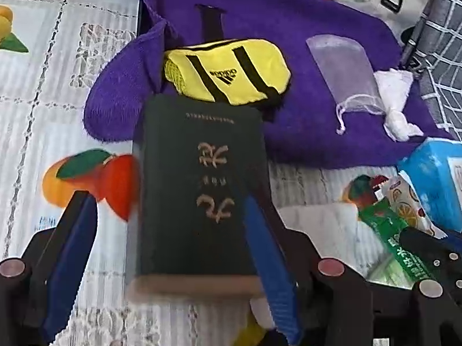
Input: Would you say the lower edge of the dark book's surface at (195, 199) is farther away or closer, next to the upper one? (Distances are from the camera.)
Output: Closer.
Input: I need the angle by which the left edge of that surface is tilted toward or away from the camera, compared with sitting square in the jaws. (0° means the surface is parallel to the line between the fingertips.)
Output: Toward by 12°.
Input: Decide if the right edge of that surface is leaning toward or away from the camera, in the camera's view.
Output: Away.
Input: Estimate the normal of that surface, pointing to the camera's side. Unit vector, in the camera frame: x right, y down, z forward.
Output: x=0.36, y=-0.40, z=-0.84
